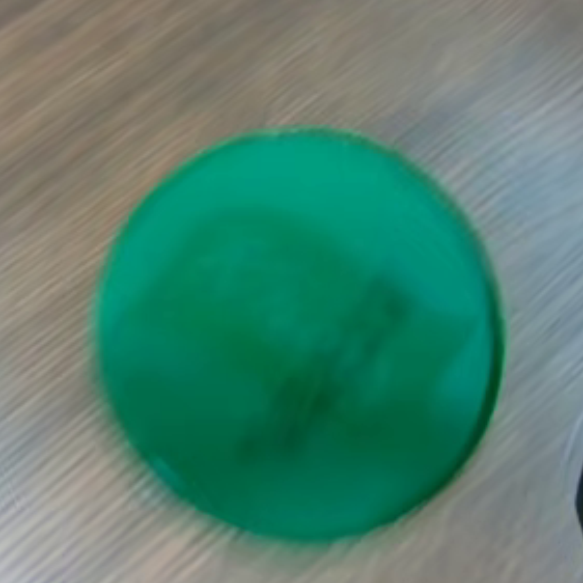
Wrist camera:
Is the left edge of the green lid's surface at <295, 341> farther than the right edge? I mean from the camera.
Nope
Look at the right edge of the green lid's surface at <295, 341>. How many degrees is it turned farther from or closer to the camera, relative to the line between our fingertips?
Farther by 6°
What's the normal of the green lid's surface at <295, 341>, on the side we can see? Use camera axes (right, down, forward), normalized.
(0.16, -0.07, -0.99)
